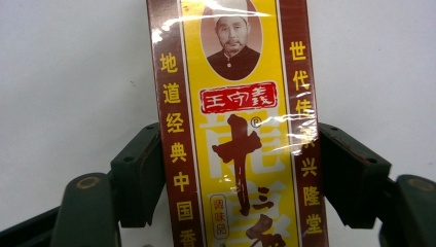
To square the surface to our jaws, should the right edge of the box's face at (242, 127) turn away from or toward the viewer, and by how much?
Turn it 1 degree toward the viewer
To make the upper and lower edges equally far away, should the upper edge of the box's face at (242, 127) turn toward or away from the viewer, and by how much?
Turn it 3 degrees away from the viewer
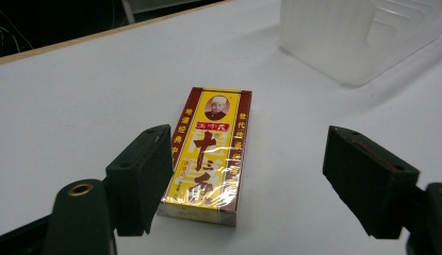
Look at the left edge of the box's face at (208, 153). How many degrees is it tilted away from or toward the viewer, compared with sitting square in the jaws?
3 degrees away
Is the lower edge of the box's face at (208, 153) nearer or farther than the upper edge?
Nearer
